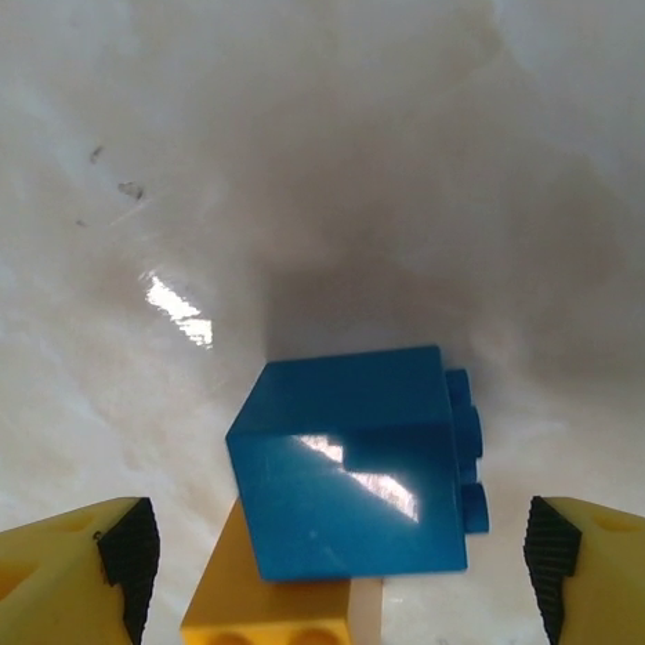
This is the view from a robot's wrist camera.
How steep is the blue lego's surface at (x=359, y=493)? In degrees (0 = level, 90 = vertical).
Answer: 1°
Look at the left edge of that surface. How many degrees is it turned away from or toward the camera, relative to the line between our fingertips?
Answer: 7° away
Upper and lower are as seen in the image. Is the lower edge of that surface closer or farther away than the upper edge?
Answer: Farther away
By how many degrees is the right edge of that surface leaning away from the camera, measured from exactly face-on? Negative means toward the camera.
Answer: -6
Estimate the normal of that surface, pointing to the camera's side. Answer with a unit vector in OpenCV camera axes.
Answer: (-0.14, 0.31, -0.94)
